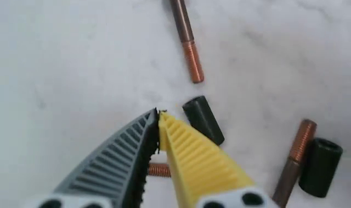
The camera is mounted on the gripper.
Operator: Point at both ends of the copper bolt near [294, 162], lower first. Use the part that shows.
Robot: [277, 205] and [310, 120]
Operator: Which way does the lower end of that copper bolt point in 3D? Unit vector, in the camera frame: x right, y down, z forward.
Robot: x=-0.26, y=0.93, z=0.26
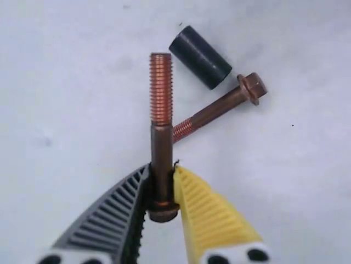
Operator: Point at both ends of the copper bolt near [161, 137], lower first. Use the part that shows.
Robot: [162, 221] and [160, 53]
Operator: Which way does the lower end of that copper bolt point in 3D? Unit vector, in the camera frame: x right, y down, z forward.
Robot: x=0.00, y=0.97, z=0.26
